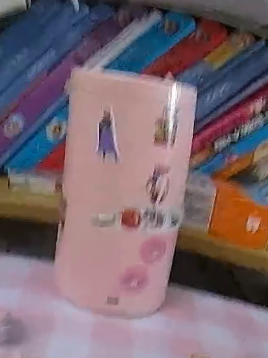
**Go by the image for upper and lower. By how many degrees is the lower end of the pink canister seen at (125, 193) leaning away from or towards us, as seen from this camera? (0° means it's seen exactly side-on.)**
15 degrees away

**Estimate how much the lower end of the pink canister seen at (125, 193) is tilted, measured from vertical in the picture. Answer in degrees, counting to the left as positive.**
7

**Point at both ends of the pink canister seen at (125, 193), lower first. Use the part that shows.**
(107, 313) and (136, 73)

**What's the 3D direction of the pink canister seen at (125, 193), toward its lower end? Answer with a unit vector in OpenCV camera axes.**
[-0.15, 0.97, 0.21]

